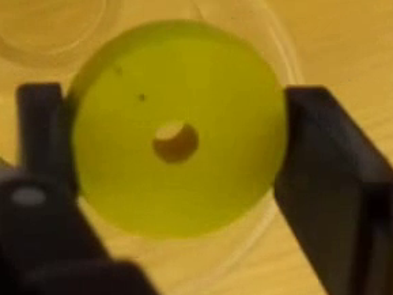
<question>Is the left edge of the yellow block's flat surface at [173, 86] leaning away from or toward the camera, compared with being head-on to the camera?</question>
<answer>toward</answer>
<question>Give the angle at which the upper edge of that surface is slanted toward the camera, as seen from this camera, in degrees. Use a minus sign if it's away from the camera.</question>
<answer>21</answer>
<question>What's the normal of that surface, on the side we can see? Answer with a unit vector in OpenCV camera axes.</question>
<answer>(0.24, 0.41, -0.88)</answer>
